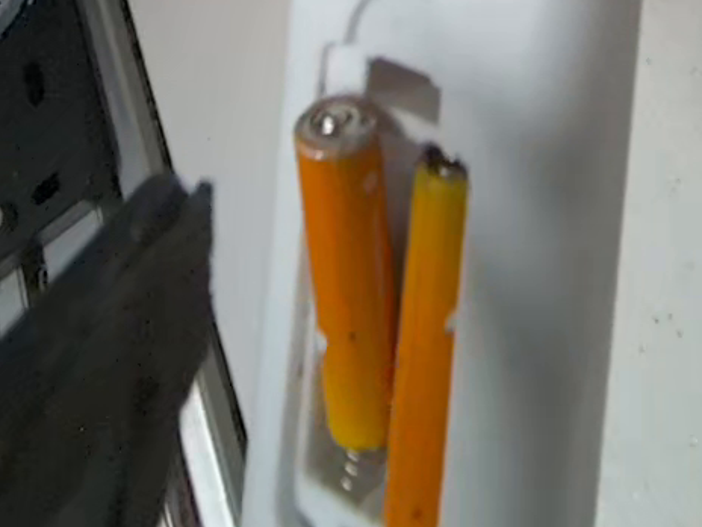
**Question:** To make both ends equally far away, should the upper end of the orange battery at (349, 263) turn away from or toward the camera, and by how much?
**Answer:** Turn it 36 degrees away from the camera

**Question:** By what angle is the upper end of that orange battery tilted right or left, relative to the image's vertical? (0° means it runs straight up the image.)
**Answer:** 4 degrees left

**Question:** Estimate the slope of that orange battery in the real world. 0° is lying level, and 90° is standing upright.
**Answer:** 39 degrees

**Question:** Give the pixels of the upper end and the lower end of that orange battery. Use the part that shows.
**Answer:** (336, 96) and (364, 453)

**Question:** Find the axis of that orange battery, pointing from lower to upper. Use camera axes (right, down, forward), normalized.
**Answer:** (-0.12, -0.80, -0.58)

